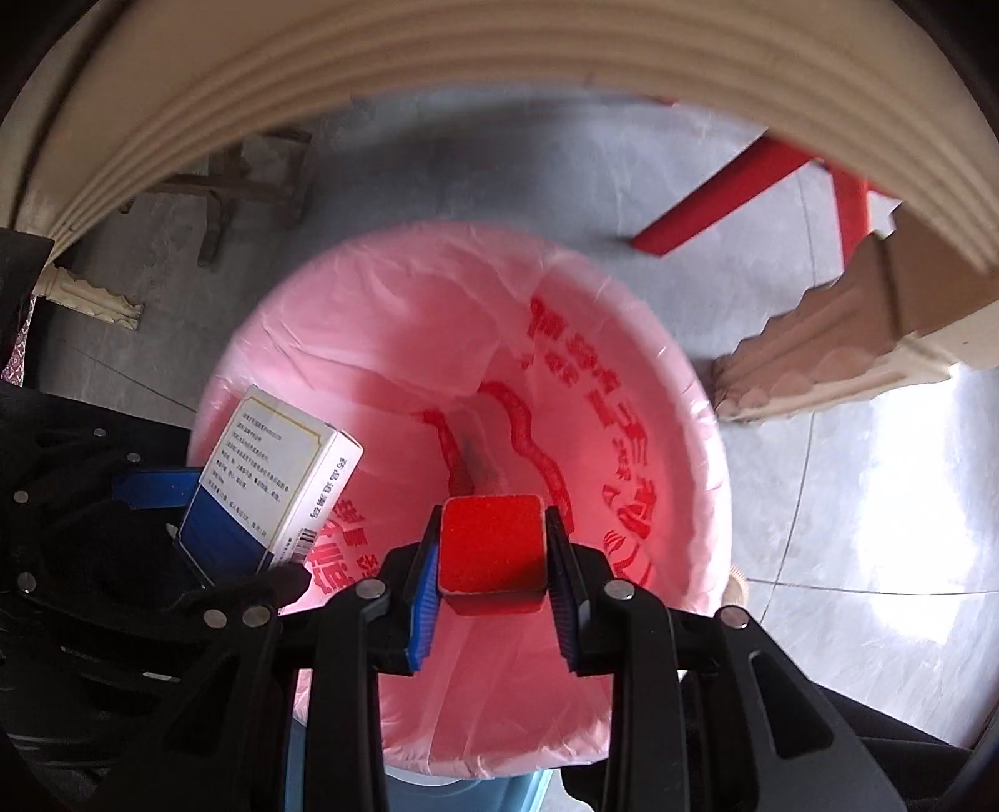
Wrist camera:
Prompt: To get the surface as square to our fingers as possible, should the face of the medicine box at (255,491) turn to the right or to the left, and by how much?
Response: Turn it to the right by 12 degrees

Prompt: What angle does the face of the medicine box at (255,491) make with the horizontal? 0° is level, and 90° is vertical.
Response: 17 degrees

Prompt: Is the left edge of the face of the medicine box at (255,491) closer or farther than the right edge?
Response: Farther

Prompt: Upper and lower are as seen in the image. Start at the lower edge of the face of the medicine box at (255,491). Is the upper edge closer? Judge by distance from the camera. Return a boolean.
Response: False

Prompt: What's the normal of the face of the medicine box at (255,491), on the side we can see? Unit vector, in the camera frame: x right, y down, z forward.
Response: [-0.15, -0.43, -0.89]

